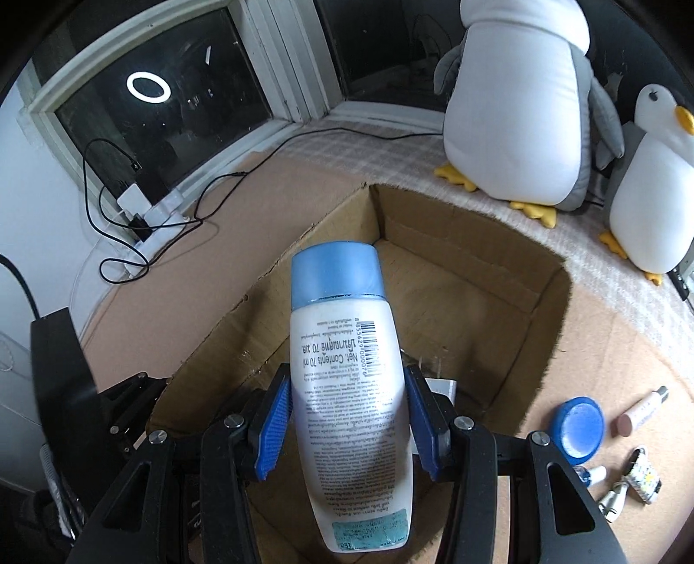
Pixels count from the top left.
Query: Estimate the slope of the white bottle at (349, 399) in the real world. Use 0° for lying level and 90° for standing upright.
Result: 15 degrees
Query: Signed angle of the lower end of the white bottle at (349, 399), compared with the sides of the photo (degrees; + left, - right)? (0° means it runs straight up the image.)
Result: -7
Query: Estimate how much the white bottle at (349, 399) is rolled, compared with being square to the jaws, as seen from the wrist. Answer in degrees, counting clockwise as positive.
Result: -8
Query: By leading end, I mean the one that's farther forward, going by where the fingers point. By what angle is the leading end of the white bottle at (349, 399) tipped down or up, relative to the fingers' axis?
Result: 58 degrees up
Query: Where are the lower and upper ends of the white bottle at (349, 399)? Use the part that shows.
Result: (369, 552) and (331, 242)
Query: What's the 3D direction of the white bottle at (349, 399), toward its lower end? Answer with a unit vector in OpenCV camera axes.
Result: x=0.12, y=0.93, z=-0.36
